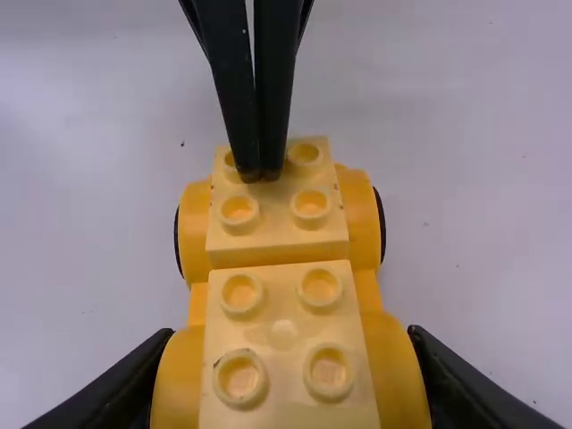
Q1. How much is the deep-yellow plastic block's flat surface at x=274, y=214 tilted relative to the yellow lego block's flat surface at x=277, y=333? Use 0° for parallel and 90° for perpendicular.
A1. 5 degrees.

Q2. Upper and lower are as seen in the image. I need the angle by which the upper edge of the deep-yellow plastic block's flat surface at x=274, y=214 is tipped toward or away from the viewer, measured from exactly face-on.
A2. 30 degrees away from the viewer.

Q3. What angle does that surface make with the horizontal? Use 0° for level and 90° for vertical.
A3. 6 degrees.

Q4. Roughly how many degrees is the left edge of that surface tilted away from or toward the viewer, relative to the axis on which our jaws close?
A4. 0 degrees.

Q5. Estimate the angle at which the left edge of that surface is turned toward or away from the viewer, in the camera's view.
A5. 3 degrees away from the viewer.

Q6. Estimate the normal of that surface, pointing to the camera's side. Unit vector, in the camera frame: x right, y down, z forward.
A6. [-0.02, -0.51, -0.86]

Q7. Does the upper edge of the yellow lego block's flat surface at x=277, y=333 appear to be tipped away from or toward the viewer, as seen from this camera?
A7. Away from the viewer.

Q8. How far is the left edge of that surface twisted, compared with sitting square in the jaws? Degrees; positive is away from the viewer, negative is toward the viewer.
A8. 2

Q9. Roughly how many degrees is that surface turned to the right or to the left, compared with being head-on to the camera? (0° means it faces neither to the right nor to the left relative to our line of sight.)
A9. 5 degrees to the left.

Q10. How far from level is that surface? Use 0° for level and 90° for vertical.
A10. 1 degree.

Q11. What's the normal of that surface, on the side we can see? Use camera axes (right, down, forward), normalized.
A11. [-0.06, -0.58, -0.82]

